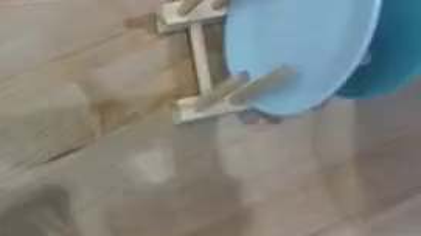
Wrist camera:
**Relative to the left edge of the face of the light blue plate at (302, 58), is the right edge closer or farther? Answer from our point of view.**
Closer.

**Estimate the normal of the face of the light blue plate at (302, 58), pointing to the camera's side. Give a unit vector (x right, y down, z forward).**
x=-0.79, y=0.02, z=-0.62

